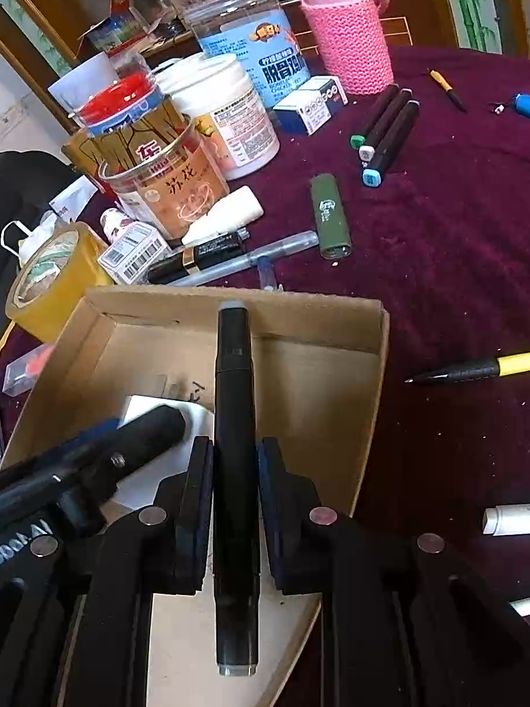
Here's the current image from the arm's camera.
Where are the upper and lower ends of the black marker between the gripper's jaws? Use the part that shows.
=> x=233, y=302 and x=236, y=676
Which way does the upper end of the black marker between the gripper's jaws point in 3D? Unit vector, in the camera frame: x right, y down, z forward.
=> [-0.06, -0.83, 0.56]
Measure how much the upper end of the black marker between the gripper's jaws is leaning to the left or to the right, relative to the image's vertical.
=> 1 deg left
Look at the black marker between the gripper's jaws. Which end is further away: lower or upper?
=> upper
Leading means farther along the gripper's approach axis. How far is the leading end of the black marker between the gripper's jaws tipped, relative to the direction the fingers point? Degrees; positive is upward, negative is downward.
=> 41
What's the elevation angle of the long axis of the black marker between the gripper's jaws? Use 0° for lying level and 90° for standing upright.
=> 3 deg
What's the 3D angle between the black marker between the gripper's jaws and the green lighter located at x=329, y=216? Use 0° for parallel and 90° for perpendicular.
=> 9 deg
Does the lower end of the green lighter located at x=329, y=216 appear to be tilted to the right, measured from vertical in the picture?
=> yes
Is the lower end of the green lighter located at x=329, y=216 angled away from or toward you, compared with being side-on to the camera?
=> toward
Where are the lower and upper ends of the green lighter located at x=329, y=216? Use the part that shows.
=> x=336, y=260 and x=321, y=173
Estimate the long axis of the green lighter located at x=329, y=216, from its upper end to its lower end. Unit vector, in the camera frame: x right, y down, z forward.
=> [-0.03, 0.89, -0.45]
